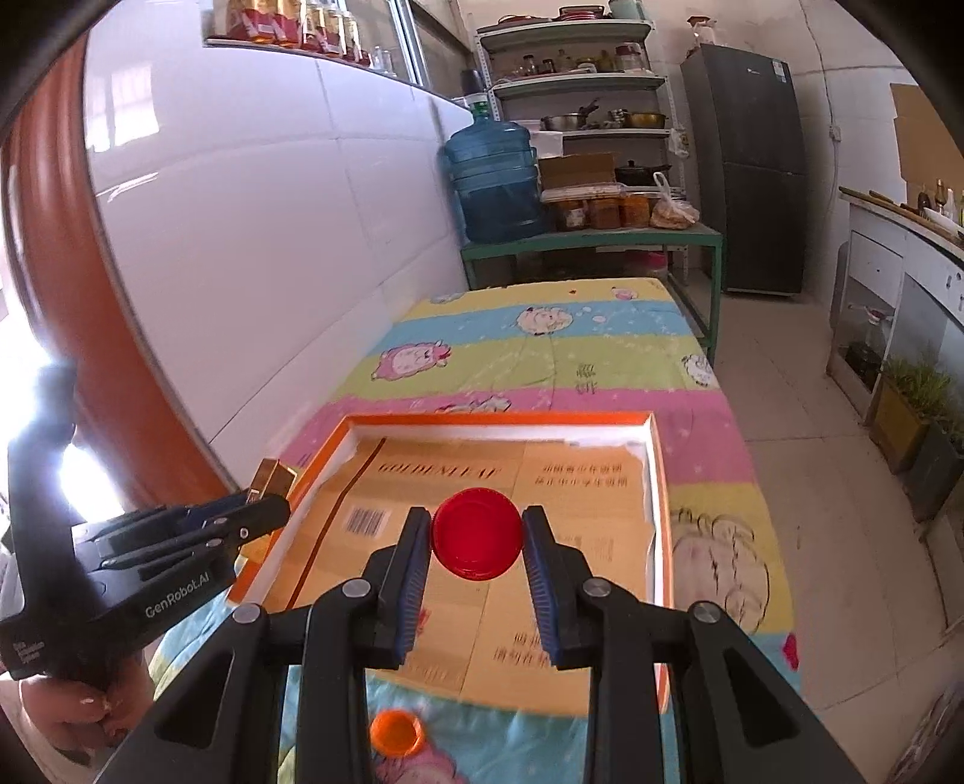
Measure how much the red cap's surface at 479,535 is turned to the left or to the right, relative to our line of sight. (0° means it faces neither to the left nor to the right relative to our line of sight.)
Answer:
4 degrees to the left
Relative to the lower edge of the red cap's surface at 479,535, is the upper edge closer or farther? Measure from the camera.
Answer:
farther
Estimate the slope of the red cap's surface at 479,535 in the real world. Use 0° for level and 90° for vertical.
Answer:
26 degrees
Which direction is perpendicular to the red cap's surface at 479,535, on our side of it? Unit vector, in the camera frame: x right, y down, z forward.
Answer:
x=-0.06, y=-0.52, z=-0.85
